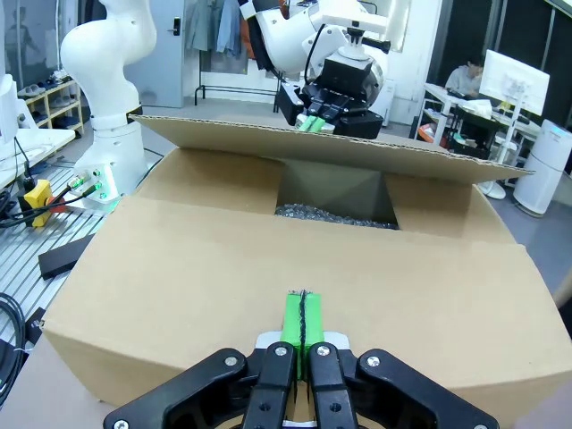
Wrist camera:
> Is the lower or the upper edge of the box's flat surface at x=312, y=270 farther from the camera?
Upper.
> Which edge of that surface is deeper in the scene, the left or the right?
Right.
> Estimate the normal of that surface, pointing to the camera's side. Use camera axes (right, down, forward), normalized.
[0.09, -0.82, -0.56]
